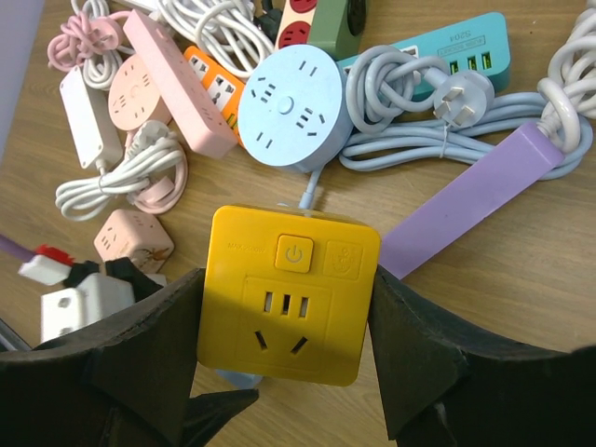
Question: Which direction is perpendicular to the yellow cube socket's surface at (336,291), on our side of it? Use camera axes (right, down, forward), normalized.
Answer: x=-0.01, y=0.03, z=-1.00

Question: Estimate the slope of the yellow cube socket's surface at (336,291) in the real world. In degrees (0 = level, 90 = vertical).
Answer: 29°

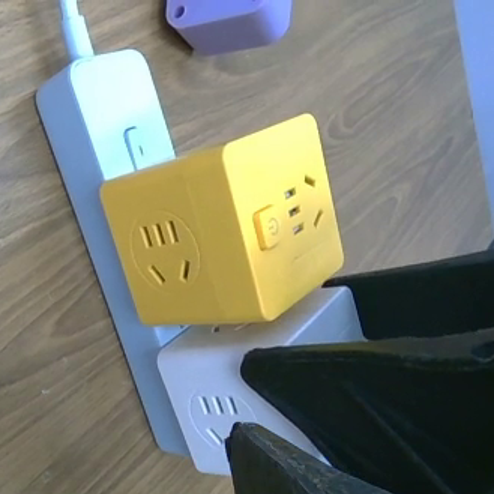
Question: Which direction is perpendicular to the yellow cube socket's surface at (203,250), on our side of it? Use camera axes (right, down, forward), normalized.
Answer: x=-0.50, y=0.29, z=-0.82

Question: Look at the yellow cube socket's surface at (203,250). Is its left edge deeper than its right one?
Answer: Yep

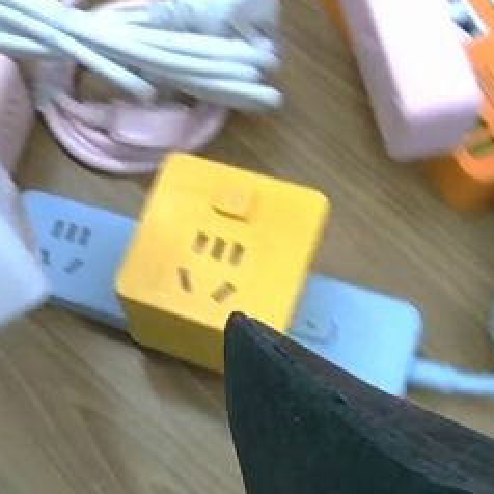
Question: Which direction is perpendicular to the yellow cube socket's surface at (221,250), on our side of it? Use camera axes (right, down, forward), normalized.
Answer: x=0.01, y=-0.36, z=-0.93

